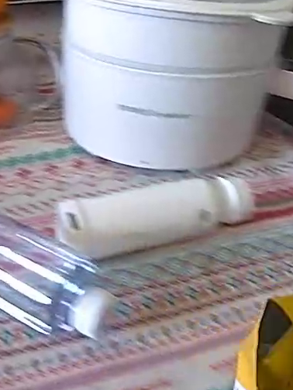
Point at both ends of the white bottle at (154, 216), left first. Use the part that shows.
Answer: (56, 240) and (253, 195)
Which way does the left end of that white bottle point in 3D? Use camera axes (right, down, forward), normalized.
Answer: [-0.91, 0.18, -0.37]
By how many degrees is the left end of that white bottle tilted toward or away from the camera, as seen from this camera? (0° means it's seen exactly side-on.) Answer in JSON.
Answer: {"direction": "toward", "degrees": 23}
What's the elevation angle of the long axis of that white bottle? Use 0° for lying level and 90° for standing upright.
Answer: 0°
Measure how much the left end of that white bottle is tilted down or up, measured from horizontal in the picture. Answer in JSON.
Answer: {"direction": "down", "degrees": 13}
